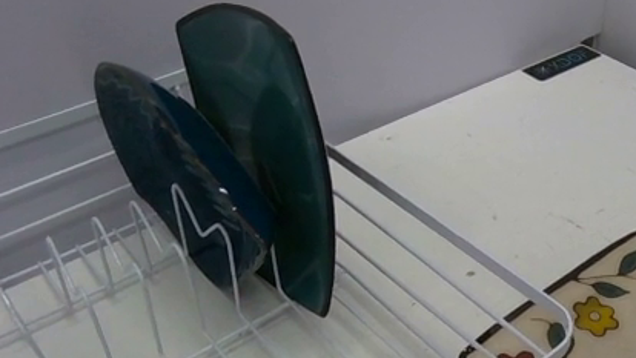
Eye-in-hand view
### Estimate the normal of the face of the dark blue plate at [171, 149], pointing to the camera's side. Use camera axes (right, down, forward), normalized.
(-0.80, 0.41, -0.43)

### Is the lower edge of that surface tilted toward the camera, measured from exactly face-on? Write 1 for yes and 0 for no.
0

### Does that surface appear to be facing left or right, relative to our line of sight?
Left

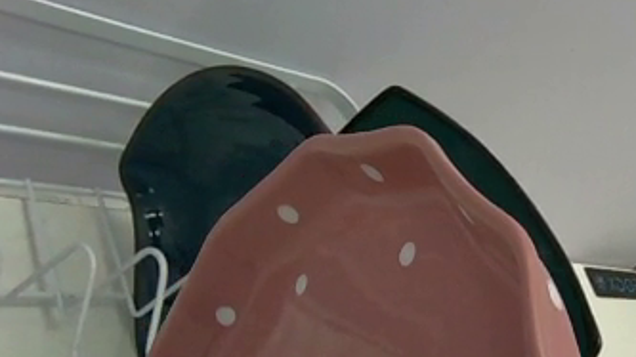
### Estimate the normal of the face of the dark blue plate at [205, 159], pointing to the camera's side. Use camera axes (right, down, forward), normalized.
(-0.77, -0.06, -0.64)

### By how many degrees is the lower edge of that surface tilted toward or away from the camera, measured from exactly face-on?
7 degrees toward

